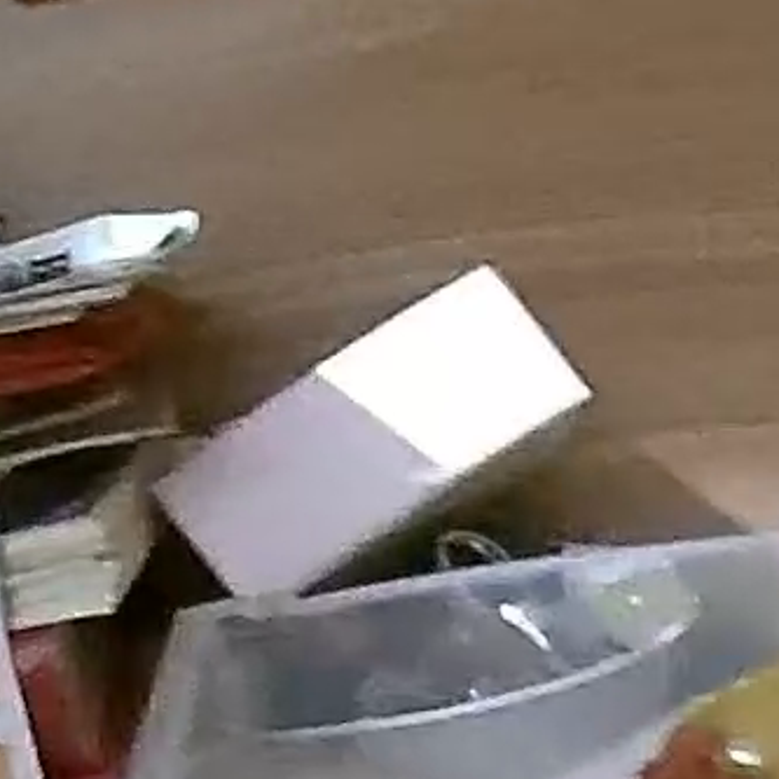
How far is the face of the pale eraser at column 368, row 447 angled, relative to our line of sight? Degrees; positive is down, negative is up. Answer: -7
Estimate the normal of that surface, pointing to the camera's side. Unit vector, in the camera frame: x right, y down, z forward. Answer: (0.00, -0.17, -0.99)
